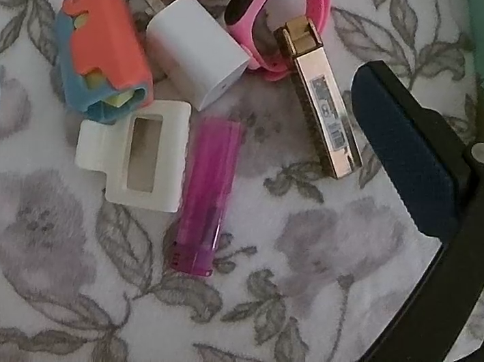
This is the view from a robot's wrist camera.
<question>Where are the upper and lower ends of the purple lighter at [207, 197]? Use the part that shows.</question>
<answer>[223, 117] and [188, 275]</answer>
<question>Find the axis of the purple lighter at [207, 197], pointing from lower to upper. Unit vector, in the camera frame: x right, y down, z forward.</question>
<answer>(0.17, -0.98, -0.03)</answer>
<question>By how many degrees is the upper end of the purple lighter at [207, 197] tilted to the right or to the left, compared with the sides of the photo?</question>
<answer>13° right</answer>
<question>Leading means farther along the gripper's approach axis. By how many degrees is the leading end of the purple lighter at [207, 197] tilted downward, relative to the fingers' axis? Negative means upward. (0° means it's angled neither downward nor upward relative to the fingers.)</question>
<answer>-46</answer>
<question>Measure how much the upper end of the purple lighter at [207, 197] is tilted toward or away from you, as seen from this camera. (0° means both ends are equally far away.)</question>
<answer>5° toward</answer>
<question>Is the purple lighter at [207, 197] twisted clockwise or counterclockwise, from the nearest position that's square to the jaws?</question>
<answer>CW</answer>
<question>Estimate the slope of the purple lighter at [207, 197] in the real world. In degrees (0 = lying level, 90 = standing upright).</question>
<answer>0°</answer>
